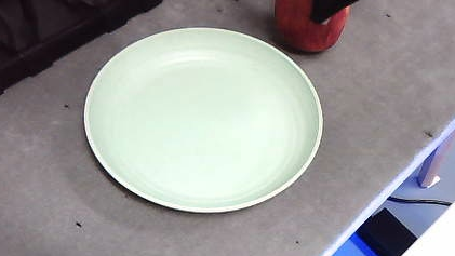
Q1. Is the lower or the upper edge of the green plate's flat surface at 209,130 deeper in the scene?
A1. upper

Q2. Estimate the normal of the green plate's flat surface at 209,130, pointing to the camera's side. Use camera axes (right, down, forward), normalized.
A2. (0.01, -0.61, -0.80)

